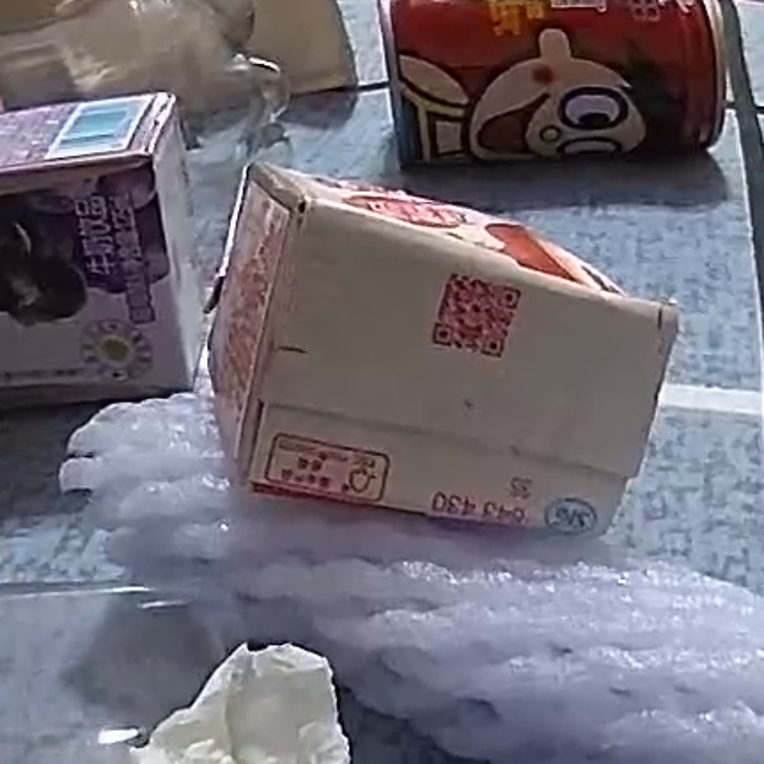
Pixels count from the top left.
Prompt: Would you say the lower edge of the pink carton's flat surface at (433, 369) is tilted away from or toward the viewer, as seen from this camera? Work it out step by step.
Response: Normal (right, down, forward): (0.12, 0.29, -0.95)
Result: away

